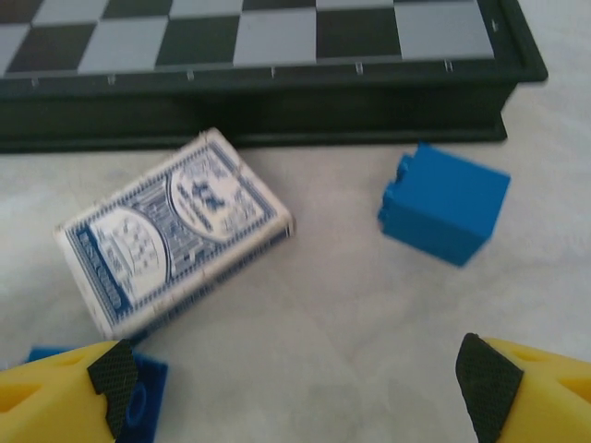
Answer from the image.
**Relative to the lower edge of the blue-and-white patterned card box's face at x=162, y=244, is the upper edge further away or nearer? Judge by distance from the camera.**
further away

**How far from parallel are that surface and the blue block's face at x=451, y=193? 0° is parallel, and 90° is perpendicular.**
3 deg

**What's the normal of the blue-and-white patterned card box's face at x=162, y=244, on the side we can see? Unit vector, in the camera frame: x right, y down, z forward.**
x=-0.07, y=-0.47, z=-0.88

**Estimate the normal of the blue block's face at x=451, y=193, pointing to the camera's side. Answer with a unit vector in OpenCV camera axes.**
x=-0.07, y=-0.41, z=-0.91

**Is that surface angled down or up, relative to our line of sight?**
up

